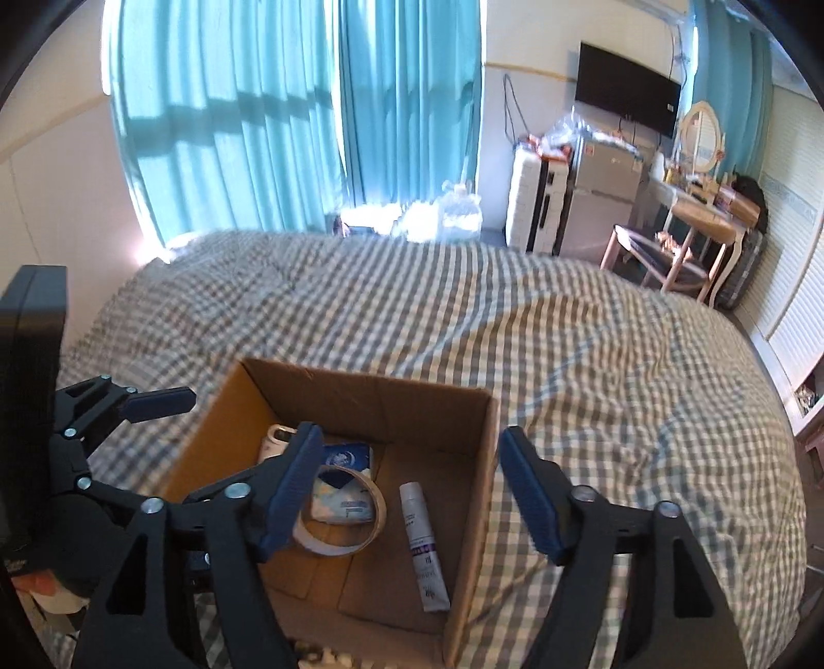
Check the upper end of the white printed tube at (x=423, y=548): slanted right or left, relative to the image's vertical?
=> left
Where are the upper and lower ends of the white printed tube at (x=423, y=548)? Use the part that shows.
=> (x=409, y=482) and (x=438, y=612)
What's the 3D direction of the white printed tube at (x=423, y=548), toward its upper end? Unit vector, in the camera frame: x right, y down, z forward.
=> [-0.19, -0.71, 0.67]
